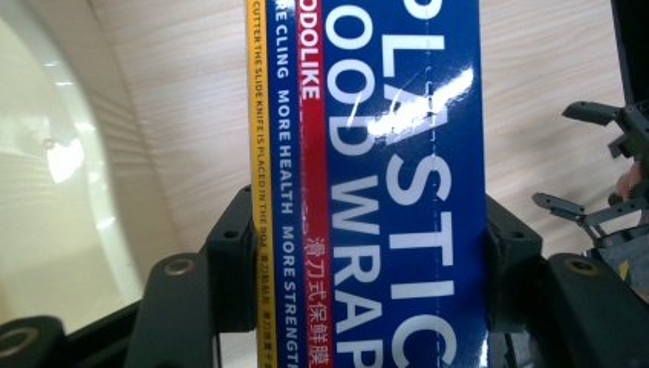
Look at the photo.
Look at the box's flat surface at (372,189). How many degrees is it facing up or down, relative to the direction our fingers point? 18 degrees up.
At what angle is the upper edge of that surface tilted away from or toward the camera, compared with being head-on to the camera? 1 degree toward.
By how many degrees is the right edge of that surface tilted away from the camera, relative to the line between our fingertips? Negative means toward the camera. 3
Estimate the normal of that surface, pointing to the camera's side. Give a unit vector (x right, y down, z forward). x=0.05, y=0.00, z=-1.00
